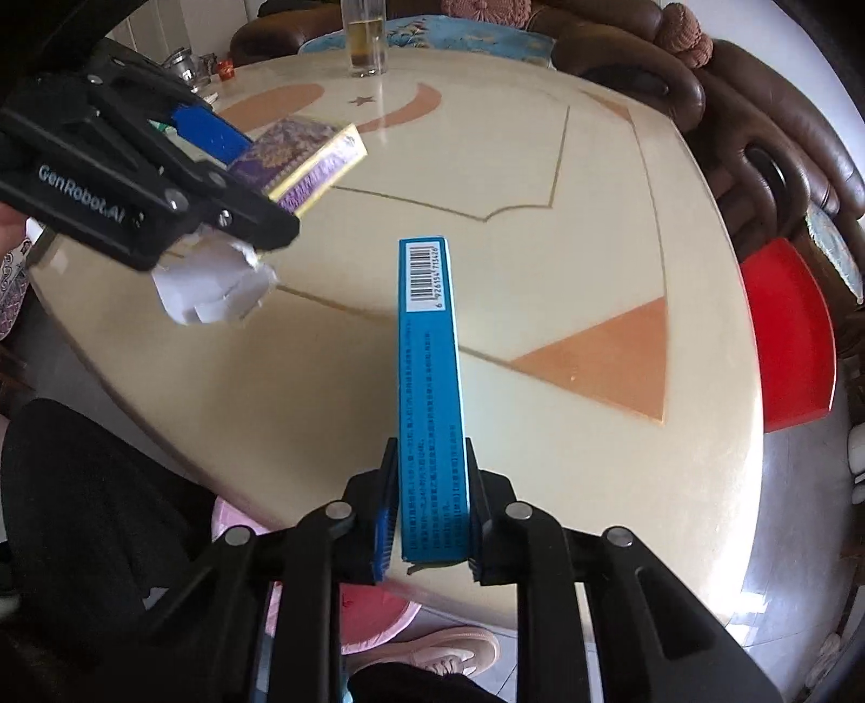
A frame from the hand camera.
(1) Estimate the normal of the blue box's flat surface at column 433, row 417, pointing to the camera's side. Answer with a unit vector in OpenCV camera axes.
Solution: [-0.04, -0.47, -0.88]
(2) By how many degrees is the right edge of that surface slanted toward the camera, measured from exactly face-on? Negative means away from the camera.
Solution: 2
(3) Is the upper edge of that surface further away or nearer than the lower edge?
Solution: further away
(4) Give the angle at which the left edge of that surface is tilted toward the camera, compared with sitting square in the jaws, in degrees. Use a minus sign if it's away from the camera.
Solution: -3
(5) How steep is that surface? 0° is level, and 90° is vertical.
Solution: 4 degrees
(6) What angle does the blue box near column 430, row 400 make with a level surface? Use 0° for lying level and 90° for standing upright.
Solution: 2 degrees
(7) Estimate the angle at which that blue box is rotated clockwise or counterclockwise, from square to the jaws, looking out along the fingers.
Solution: 3 degrees counterclockwise
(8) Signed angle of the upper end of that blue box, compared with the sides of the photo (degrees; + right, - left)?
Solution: -3
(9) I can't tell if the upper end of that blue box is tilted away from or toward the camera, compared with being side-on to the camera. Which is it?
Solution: away from the camera
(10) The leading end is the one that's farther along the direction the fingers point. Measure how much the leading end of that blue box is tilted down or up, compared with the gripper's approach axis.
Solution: 50 degrees up
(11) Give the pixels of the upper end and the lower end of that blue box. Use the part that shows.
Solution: column 423, row 237 and column 437, row 562
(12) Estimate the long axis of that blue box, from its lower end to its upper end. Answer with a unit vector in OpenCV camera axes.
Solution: [-0.05, -0.88, 0.47]
